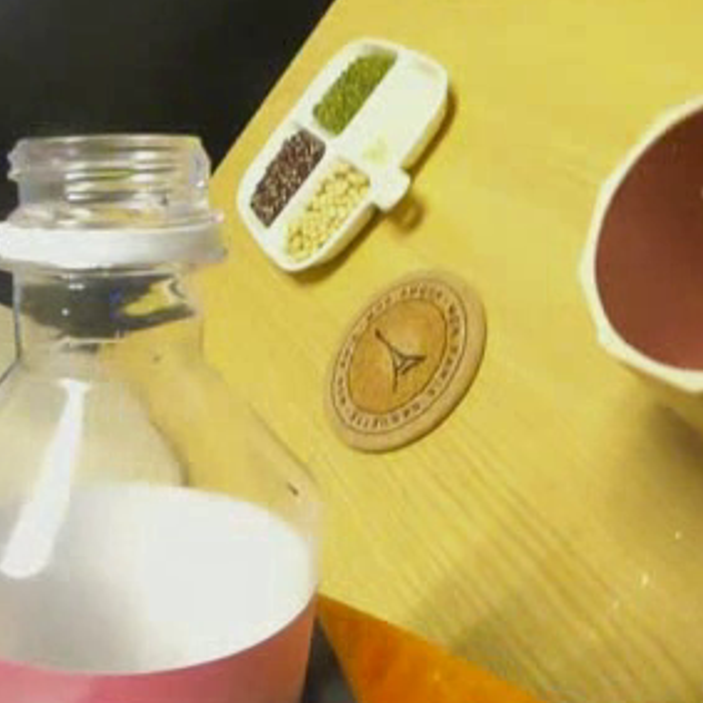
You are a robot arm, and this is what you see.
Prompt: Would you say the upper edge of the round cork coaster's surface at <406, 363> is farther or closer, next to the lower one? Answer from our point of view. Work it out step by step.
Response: Normal (right, down, forward): [-0.66, -0.42, -0.63]
Result: farther

